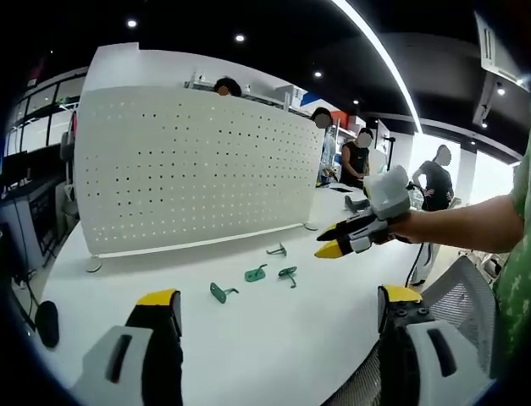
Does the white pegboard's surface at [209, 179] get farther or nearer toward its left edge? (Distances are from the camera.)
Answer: Nearer
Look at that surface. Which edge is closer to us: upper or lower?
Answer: Upper
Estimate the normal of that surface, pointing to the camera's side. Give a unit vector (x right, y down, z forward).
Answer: [0.57, 0.31, -0.76]
